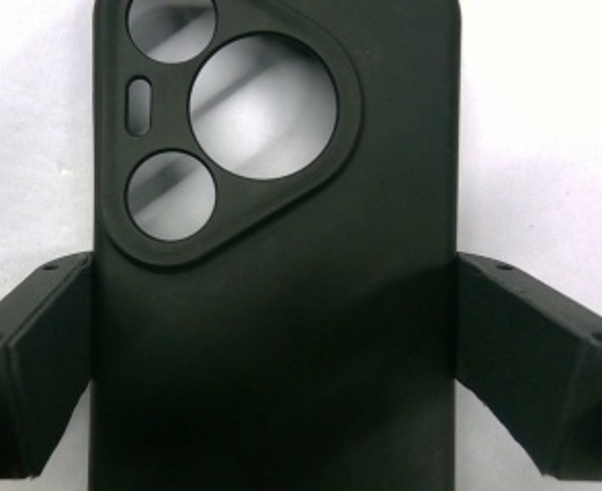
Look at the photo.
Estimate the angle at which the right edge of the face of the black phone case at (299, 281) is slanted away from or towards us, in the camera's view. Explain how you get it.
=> Normal (right, down, forward): x=0.13, y=0.03, z=-0.99
Result: Away by 8°.
